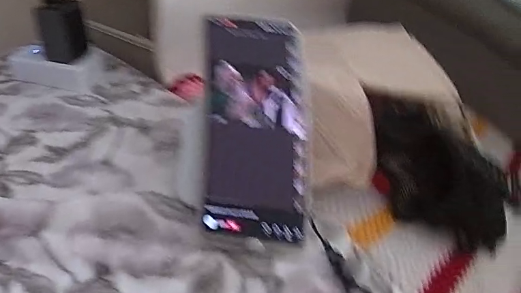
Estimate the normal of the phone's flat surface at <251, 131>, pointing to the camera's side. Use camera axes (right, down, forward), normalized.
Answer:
x=0.17, y=-0.28, z=-0.95
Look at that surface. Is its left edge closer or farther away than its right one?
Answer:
closer
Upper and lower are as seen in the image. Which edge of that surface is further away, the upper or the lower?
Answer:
the upper edge
